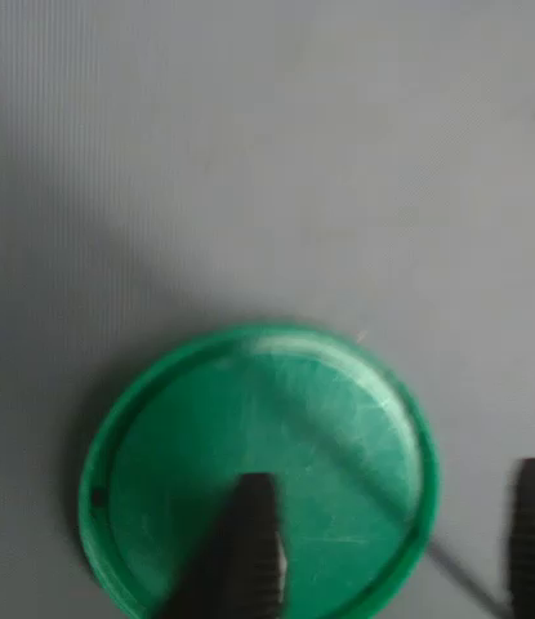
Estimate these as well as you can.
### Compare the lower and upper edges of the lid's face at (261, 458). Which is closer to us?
upper

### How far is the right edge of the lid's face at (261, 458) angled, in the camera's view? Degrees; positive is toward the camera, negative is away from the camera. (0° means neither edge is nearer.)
-7

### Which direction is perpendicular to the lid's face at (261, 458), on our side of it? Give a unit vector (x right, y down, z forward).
x=0.11, y=0.23, z=-0.97

